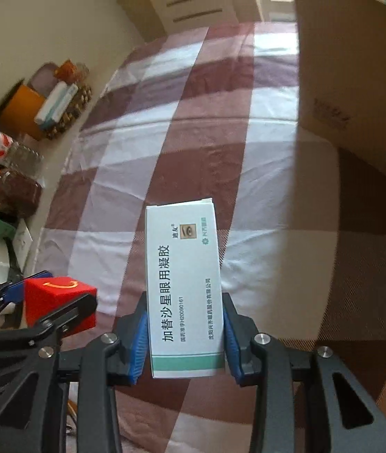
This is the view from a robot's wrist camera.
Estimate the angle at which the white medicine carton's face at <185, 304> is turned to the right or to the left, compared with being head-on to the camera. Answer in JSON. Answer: {"direction": "left", "degrees": 3}
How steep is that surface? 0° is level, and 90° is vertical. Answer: 19°
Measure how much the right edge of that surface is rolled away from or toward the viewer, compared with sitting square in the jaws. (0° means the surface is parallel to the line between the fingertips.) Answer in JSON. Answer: {"direction": "toward", "degrees": 3}
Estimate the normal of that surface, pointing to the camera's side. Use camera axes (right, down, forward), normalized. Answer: (-0.02, -0.31, -0.95)
